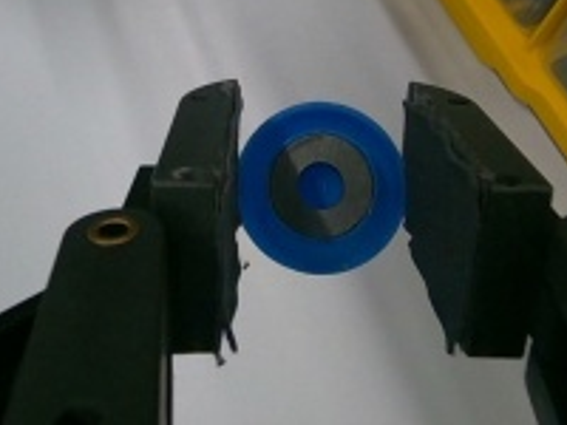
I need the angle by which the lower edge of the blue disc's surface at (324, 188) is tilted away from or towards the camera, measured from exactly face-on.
Away from the camera by 1°
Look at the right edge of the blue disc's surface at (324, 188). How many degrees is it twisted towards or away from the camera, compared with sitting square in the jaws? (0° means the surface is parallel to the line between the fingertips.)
Towards the camera by 4°
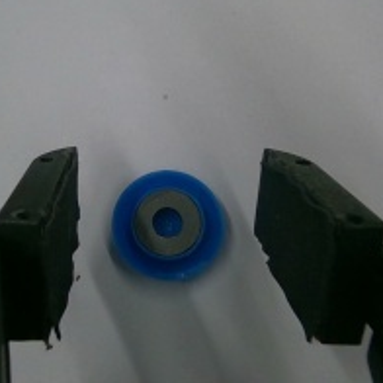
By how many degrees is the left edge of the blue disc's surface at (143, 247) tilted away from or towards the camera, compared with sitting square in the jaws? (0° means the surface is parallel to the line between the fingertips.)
Away from the camera by 10°
